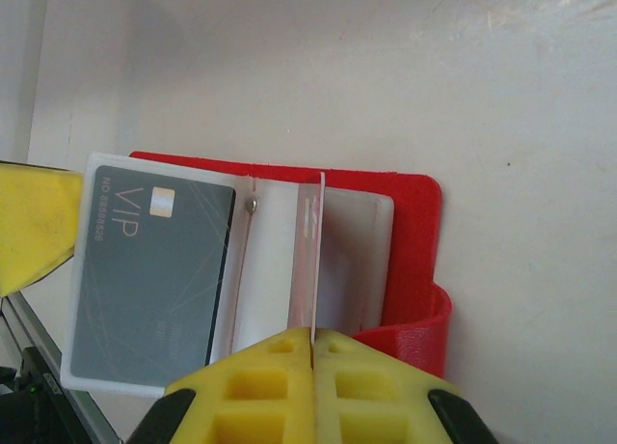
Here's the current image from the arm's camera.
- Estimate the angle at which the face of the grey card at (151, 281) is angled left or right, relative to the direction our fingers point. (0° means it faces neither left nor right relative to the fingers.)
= right by 10°
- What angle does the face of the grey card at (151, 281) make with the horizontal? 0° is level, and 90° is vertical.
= 53°
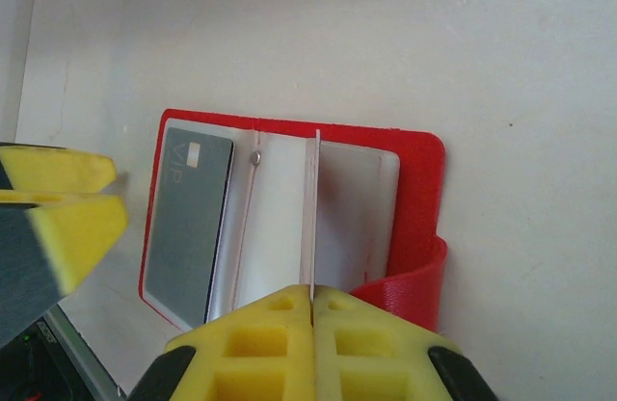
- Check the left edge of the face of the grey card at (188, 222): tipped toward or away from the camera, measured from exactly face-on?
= away
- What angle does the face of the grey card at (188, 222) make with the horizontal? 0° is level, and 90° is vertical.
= 2°
